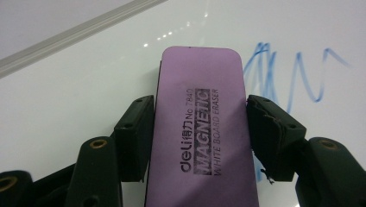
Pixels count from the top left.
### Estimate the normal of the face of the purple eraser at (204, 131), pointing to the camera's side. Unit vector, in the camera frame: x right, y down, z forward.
x=0.00, y=-0.44, z=-0.90

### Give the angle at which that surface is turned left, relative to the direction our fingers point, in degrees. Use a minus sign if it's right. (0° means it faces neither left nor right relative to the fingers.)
0

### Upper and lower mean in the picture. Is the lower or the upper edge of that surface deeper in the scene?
The upper edge.

